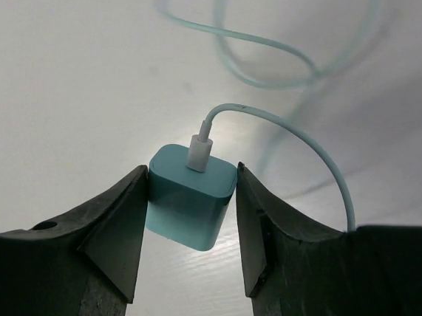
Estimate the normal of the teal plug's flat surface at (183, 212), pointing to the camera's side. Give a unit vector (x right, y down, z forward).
x=-0.22, y=0.54, z=-0.81
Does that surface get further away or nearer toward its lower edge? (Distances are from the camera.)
Further away.
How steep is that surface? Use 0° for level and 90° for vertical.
23°.
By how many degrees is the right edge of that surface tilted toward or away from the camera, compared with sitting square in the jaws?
Toward by 14°.
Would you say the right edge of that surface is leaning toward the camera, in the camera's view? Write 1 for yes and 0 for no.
1
